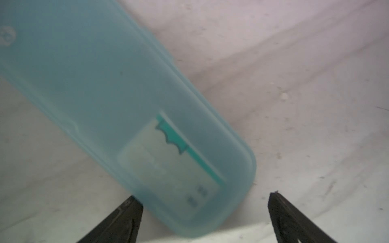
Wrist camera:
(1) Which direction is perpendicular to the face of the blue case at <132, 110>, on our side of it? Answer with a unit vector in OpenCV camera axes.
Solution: [0.10, 0.04, -0.99]
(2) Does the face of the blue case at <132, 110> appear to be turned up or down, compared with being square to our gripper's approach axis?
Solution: up
